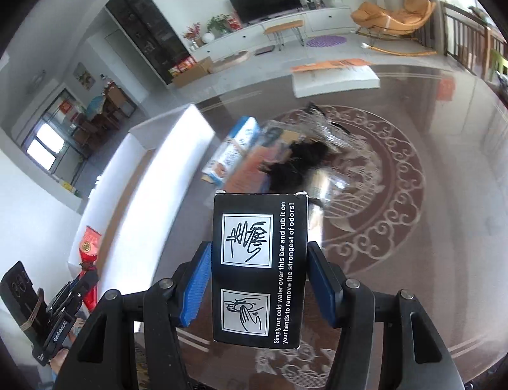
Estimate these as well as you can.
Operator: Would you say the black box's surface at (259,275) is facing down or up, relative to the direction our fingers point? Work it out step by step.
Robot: Normal (right, down, forward): x=-0.21, y=-0.20, z=-0.96
Fingers: x=0.01, y=-0.25, z=0.97
Result: up
